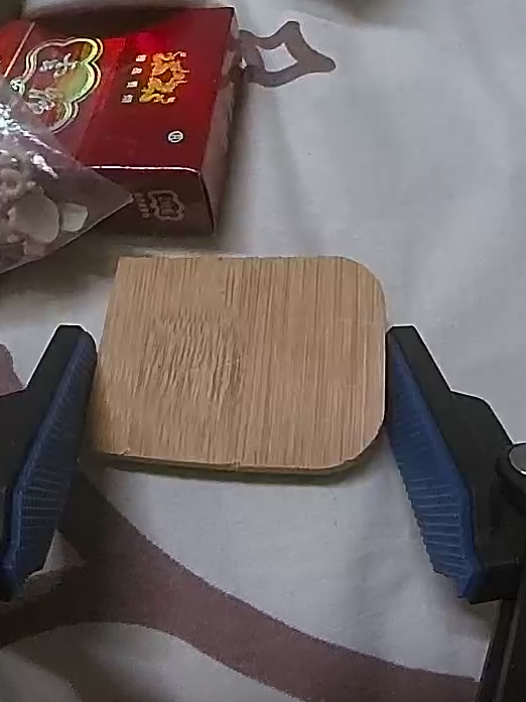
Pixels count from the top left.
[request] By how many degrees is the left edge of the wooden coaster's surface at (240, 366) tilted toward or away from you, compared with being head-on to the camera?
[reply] Away by 7°.
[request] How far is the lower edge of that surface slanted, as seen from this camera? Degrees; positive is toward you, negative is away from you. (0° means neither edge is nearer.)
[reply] 17
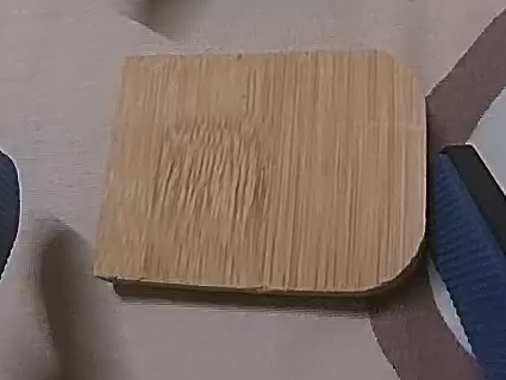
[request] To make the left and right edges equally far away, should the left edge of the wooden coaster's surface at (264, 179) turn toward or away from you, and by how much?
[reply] Turn it toward me by 16°.
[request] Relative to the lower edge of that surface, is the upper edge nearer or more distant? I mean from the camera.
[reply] More distant.
